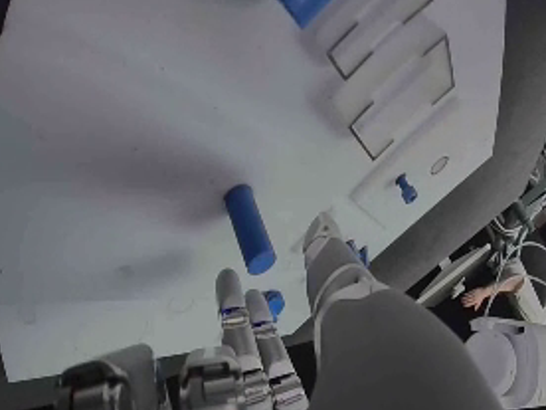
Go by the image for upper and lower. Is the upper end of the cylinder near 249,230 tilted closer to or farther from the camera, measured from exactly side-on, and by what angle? Farther by 36°
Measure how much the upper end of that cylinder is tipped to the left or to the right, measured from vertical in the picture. Left by 20°
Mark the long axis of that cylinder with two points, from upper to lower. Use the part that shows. 235,188 and 265,271
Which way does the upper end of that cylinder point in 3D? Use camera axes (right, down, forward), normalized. (-0.37, -0.71, 0.60)
